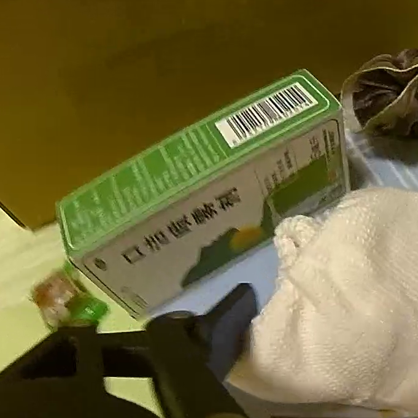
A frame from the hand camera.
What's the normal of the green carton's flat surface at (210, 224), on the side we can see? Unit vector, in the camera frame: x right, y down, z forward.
[0.38, 0.64, -0.67]
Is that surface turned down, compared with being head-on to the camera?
Yes
